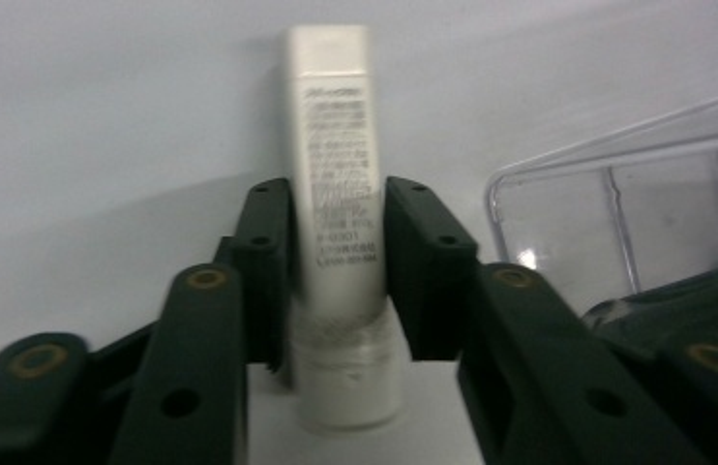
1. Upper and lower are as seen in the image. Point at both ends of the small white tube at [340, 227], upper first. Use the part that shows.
[330, 23] and [349, 430]
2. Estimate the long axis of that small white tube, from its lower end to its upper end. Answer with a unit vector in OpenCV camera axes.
x=-0.04, y=-1.00, z=-0.03
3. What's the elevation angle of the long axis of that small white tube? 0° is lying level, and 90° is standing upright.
0°
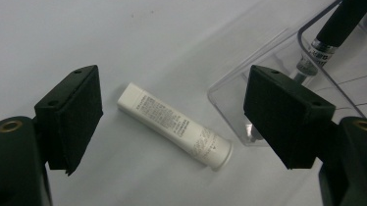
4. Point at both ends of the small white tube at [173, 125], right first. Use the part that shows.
[227, 161] and [123, 92]
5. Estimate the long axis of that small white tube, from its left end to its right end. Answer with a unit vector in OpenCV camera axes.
x=0.83, y=0.55, z=0.09
